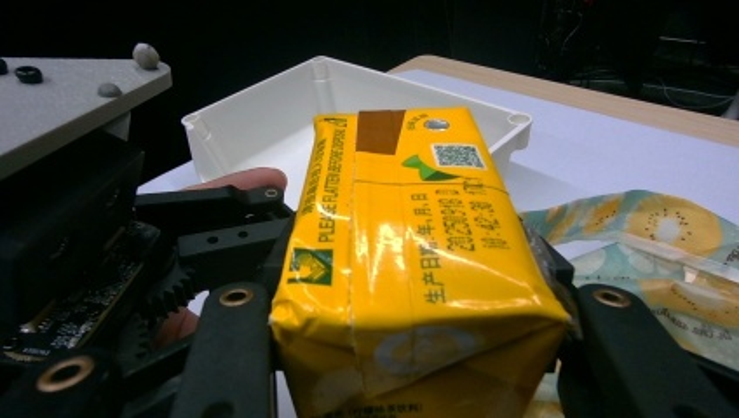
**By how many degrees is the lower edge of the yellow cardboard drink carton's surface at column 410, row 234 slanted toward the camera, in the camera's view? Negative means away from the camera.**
40

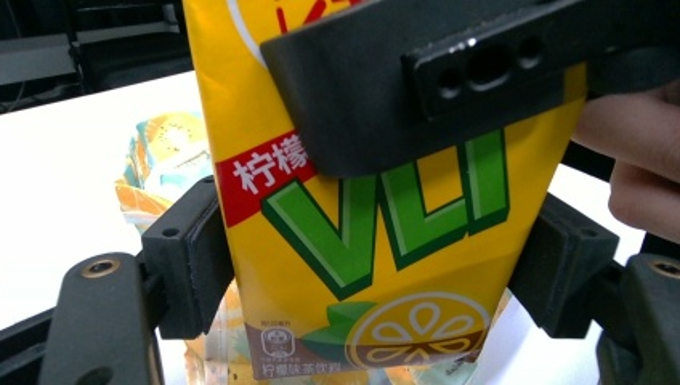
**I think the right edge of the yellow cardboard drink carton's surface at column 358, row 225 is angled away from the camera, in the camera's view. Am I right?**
yes

